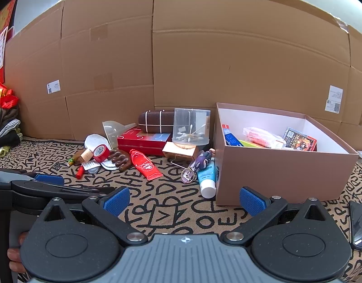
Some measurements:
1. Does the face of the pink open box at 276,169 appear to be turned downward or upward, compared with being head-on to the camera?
down
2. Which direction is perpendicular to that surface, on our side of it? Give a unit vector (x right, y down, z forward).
x=-0.15, y=0.45, z=-0.88
